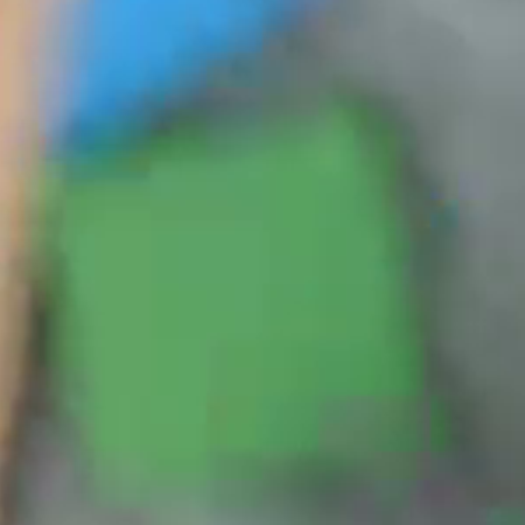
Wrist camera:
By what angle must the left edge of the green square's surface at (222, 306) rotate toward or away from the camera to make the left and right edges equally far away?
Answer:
Turn it 3° away from the camera
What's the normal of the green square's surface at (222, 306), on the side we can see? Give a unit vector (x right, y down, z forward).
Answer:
x=0.08, y=-0.02, z=-1.00
